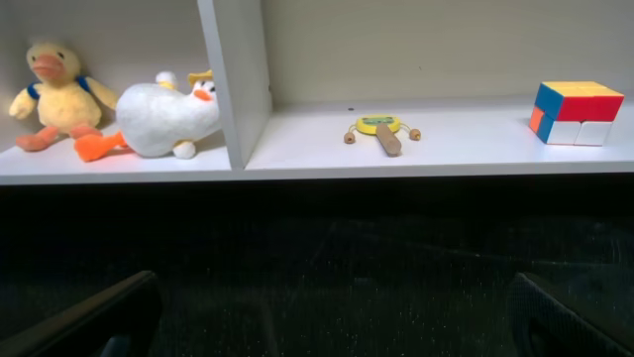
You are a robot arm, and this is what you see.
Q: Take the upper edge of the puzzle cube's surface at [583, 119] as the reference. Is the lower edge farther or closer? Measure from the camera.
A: Farther
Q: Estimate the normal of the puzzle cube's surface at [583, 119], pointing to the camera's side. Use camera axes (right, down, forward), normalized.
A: (-0.17, 0.55, -0.82)
